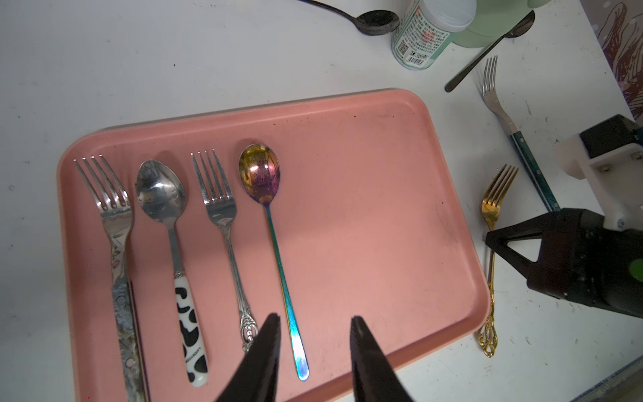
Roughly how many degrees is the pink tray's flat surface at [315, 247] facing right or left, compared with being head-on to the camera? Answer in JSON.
{"direction": "right", "degrees": 11}
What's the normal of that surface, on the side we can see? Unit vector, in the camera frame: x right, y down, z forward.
[0.22, -0.18, -0.96]
